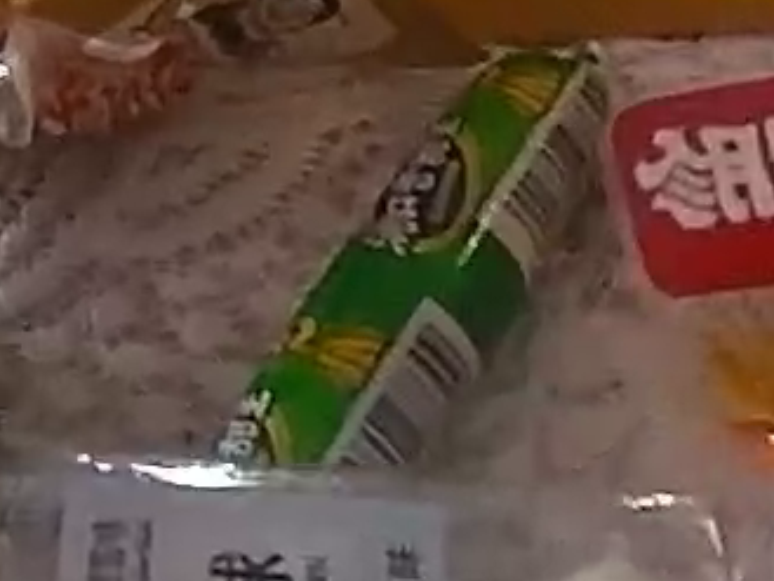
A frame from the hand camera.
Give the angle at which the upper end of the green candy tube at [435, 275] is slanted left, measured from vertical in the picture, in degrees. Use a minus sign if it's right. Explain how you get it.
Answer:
Ends: upper [596, 55]; lower [280, 498]
Result: -36
